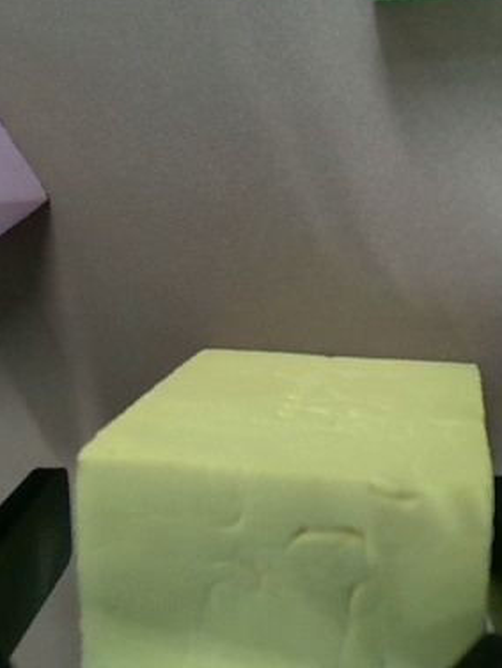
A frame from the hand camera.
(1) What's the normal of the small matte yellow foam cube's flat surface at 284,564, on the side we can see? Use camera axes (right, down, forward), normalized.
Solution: (-0.21, 0.27, -0.94)
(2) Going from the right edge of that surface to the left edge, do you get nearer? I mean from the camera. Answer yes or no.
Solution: no
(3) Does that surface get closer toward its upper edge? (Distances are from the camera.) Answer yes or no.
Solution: yes
